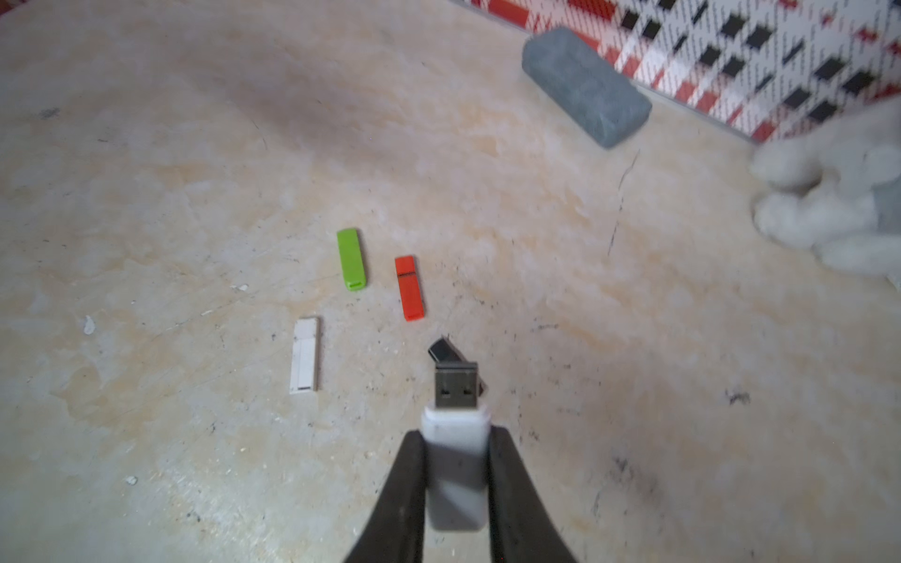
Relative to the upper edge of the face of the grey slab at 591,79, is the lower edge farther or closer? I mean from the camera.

Closer

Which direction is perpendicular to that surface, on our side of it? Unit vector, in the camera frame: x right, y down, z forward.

x=-0.01, y=-0.35, z=-0.94

